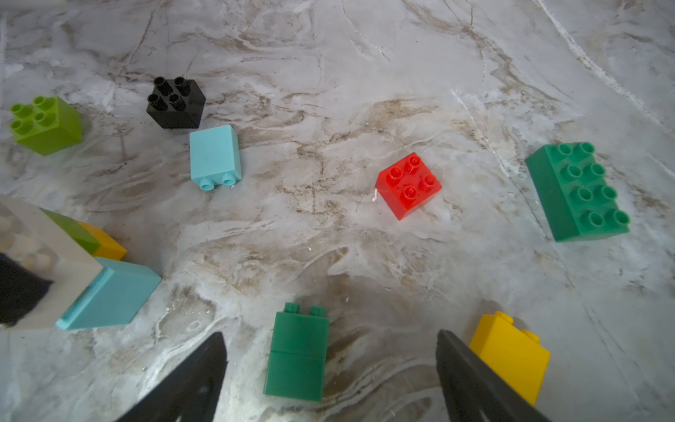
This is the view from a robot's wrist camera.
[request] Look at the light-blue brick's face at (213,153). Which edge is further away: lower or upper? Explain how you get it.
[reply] Normal (right, down, forward): x=0.01, y=-0.35, z=-0.94
Result: the upper edge
